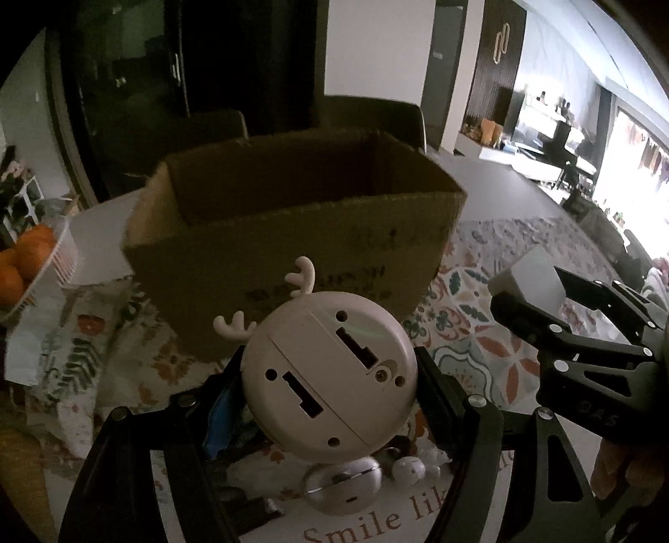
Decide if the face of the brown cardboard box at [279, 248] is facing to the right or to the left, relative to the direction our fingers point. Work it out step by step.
Normal (right, down, forward): [0.32, 0.71, -0.63]
Fingers: [-0.02, -0.22, 0.98]
Result: right

